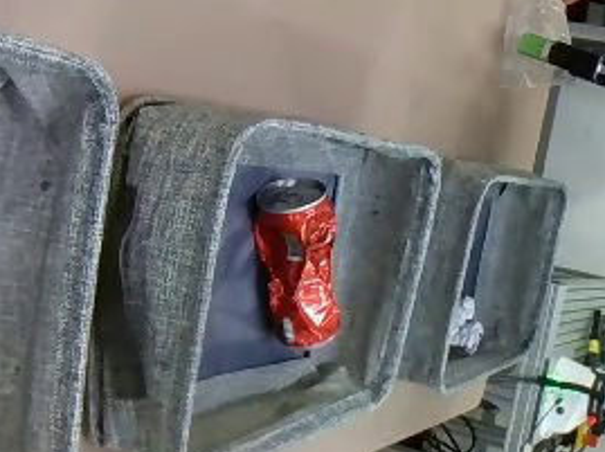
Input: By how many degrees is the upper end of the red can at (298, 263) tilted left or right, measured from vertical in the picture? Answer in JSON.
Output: {"direction": "left", "degrees": 8}
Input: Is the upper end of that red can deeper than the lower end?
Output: nope
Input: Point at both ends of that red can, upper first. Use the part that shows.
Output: (287, 178) and (310, 347)
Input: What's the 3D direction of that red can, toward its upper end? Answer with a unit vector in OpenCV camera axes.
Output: (-0.12, -0.89, -0.44)
